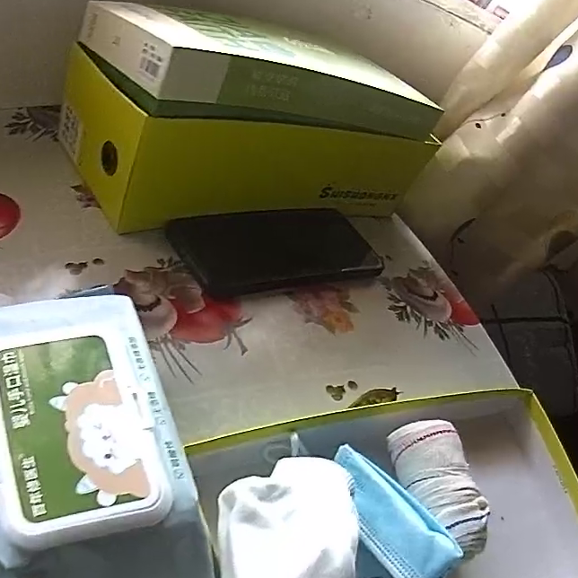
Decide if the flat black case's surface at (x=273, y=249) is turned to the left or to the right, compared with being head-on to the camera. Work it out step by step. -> Normal (right, down, forward): (0.38, -0.67, -0.64)
Result: To the right
